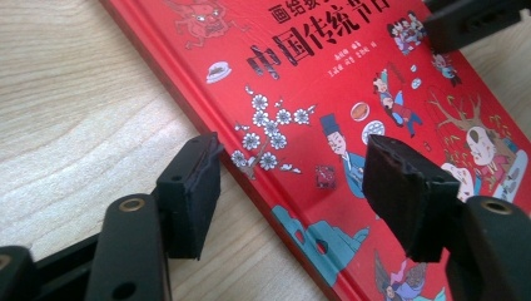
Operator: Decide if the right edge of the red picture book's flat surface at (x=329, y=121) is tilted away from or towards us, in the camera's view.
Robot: away from us
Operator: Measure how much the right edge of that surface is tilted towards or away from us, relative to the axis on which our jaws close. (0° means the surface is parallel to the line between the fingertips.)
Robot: 20 degrees away from us
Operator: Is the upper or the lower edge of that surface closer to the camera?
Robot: the lower edge
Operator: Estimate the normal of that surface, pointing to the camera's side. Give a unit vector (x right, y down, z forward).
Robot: [0.35, -0.27, -0.90]
